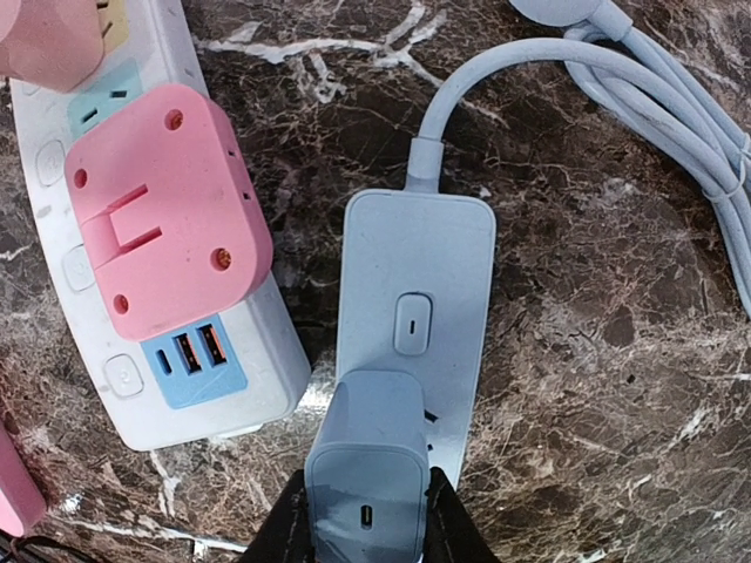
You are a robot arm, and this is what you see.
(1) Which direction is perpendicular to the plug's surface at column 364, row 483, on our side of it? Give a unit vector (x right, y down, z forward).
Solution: [-0.06, 0.12, -0.99]
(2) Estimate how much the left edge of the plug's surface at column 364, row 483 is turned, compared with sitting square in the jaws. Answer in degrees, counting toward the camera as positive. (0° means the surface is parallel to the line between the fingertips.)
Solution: -5
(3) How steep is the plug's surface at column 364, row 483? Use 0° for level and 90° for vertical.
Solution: 3 deg.
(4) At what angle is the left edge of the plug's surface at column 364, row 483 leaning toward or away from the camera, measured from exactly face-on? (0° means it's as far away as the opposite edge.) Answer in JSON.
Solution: {"direction": "away", "degrees": 6}
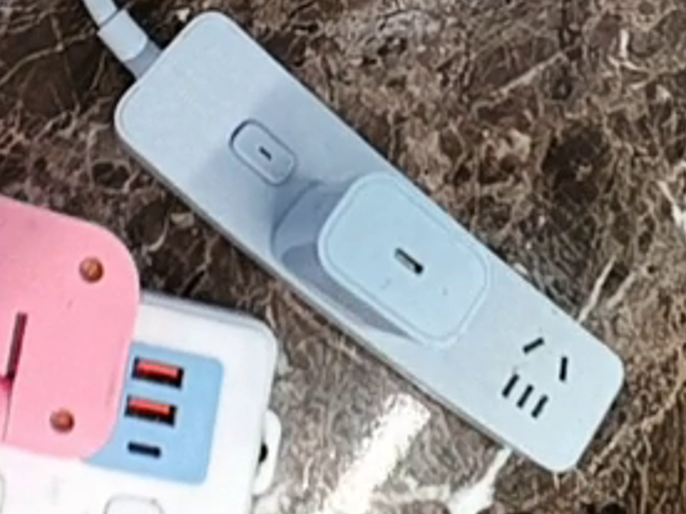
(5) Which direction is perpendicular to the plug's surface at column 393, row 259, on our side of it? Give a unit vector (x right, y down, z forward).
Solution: [0.31, 0.00, -0.95]
